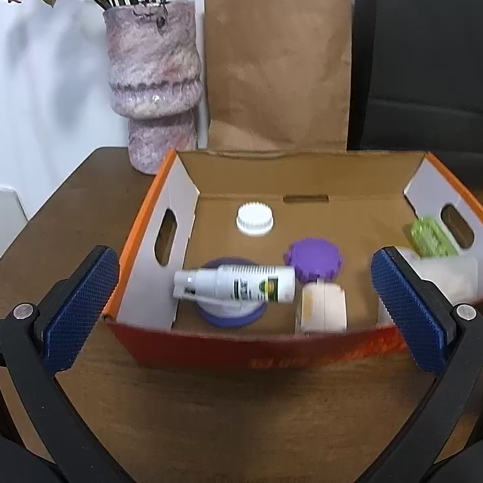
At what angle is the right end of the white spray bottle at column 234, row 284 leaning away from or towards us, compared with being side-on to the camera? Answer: Towards us by 18°.
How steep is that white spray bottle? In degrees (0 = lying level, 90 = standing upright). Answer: 13°.
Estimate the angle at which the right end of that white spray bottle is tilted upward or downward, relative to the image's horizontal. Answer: 0°.
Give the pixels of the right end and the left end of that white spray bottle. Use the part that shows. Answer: column 295, row 282 and column 173, row 283
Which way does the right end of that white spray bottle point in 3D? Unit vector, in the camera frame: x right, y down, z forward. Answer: x=0.96, y=-0.05, z=-0.27
